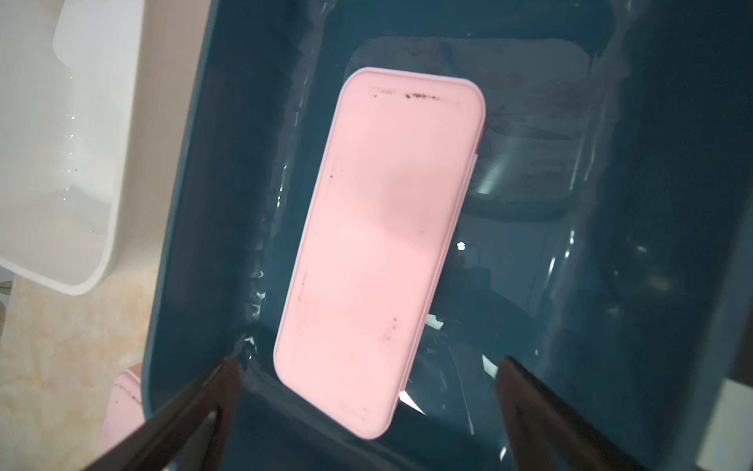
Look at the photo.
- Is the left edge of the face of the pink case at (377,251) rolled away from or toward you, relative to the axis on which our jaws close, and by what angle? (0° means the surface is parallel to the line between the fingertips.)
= Away by 20°.
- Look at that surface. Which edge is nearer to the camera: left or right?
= Right.
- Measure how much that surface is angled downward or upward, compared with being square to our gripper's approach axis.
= Up by 27°.
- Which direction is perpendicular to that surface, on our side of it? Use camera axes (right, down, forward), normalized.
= x=-0.32, y=0.02, z=-0.95
